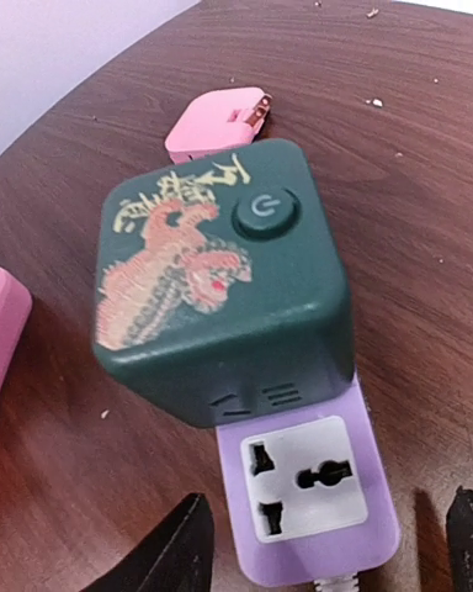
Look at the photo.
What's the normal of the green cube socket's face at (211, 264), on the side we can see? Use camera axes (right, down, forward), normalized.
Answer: x=-0.25, y=-0.48, z=-0.84
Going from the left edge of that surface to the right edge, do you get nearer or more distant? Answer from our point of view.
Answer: nearer
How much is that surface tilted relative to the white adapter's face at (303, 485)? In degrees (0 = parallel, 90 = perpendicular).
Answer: 5 degrees
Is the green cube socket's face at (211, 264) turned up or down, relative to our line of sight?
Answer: up
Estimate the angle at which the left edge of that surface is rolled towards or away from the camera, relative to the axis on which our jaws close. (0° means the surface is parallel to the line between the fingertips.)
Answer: 3 degrees away from the camera
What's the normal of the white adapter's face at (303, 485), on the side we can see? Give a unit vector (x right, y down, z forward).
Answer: x=-0.33, y=-0.51, z=-0.79
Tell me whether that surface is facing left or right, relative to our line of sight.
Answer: left
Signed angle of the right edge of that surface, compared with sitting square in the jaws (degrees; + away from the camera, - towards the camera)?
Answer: -8
